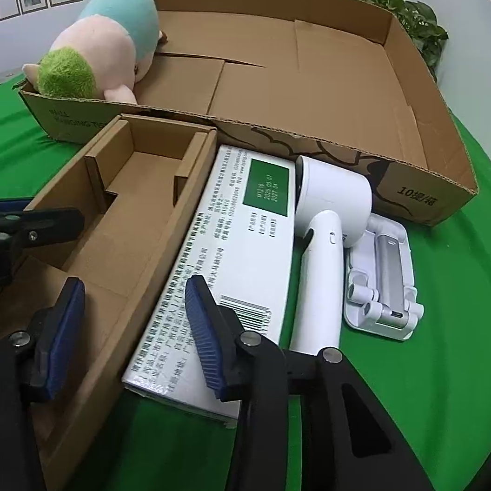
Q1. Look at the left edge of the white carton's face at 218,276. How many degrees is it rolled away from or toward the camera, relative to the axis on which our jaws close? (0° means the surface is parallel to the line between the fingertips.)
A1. 4 degrees away from the camera

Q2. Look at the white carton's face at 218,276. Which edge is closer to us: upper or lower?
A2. the lower edge

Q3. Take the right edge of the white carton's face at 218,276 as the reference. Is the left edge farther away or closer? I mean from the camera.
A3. closer

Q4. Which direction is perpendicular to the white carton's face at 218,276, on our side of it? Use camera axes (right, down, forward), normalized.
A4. [0.24, -0.58, -0.78]

